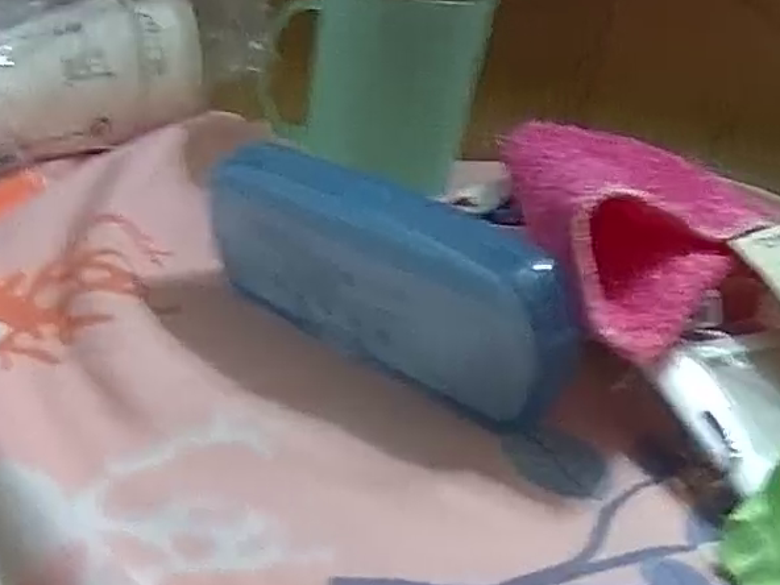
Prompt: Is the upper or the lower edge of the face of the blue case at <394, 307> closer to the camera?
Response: The upper edge

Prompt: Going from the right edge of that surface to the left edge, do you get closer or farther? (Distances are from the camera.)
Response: Farther

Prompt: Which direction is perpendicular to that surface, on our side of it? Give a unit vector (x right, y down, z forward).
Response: x=-0.65, y=0.52, z=-0.56

